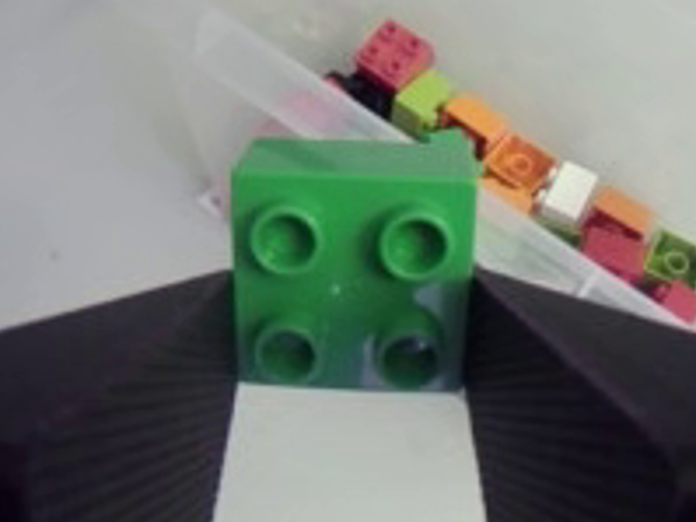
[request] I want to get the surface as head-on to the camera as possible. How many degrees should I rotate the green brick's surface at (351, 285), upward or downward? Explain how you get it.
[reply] Normal (right, down, forward): x=-0.03, y=0.29, z=-0.96
Result: Turn it up by 18 deg
